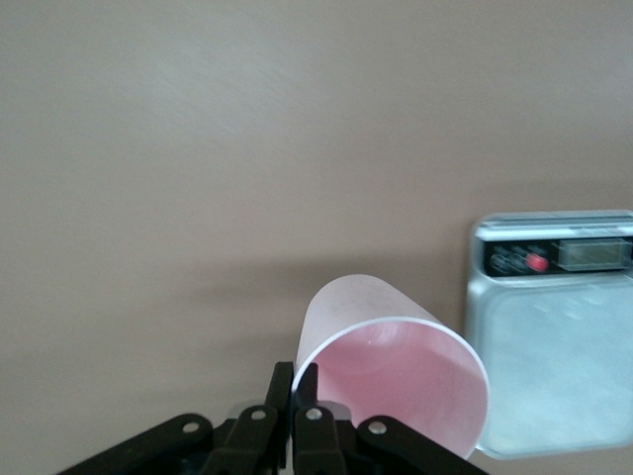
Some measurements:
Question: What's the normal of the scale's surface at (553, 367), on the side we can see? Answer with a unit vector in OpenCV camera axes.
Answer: [0.09, 0.21, -0.97]

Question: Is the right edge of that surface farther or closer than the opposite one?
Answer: Farther.

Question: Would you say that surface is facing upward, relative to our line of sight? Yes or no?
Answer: No.

